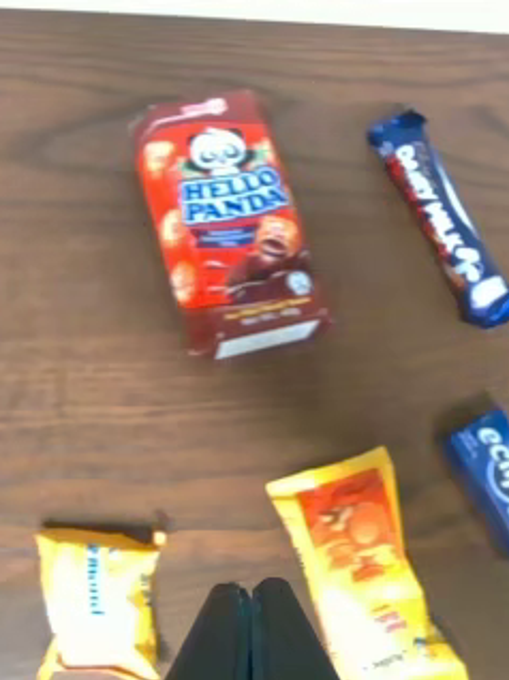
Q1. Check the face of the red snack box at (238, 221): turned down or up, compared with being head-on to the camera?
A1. up

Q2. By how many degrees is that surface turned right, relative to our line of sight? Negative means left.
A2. 8

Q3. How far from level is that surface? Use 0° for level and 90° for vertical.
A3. 3 deg

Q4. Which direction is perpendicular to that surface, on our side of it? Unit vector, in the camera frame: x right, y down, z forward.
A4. [0.14, -0.33, -0.93]

